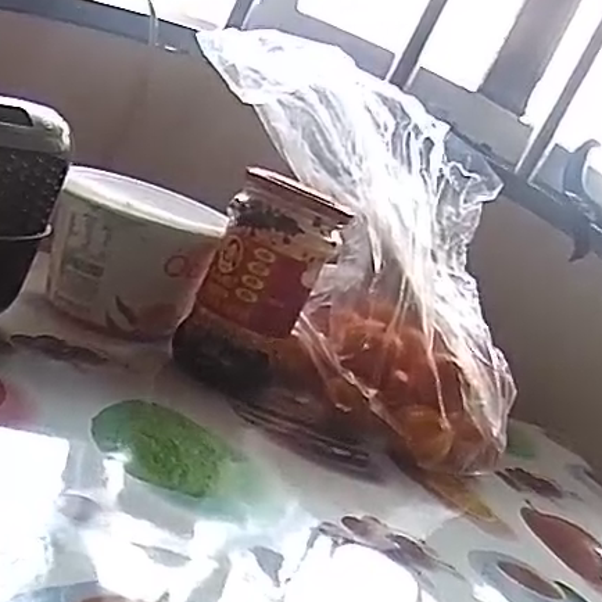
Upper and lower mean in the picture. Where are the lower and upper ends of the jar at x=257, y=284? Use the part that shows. x=217, y=389 and x=297, y=181
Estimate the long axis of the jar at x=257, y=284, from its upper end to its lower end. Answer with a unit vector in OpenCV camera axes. [-0.37, 0.90, 0.20]
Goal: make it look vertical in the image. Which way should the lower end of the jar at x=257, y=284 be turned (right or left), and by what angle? turn it right by 21°
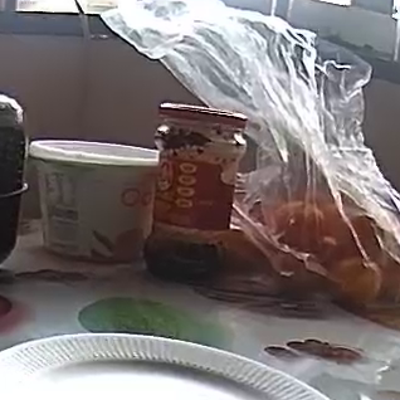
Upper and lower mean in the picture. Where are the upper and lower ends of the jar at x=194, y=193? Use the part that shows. x=206, y=107 and x=181, y=280
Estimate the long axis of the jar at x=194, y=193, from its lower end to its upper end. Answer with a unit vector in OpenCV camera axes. [0.16, -0.97, -0.16]
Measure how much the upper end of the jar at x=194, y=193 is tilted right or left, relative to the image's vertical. right by 8°
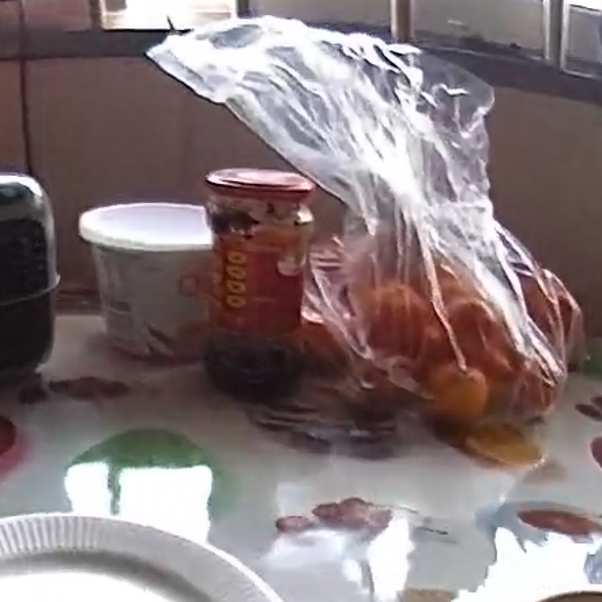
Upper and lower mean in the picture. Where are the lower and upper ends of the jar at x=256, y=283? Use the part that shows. x=250, y=398 and x=258, y=169
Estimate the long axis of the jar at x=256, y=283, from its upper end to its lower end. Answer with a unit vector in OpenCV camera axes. [-0.08, 0.94, 0.32]
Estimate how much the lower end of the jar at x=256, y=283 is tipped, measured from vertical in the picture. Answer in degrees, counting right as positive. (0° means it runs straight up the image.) -2
